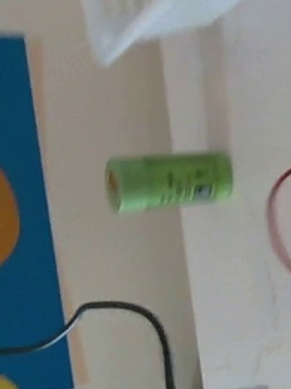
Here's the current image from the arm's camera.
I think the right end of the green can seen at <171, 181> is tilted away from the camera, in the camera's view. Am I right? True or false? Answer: true
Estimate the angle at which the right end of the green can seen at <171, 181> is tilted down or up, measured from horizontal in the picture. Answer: up by 3°
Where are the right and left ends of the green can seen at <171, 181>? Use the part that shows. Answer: <232, 177> and <106, 185>
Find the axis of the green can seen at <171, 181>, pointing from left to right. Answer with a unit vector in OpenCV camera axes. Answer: [0.95, -0.07, 0.29]
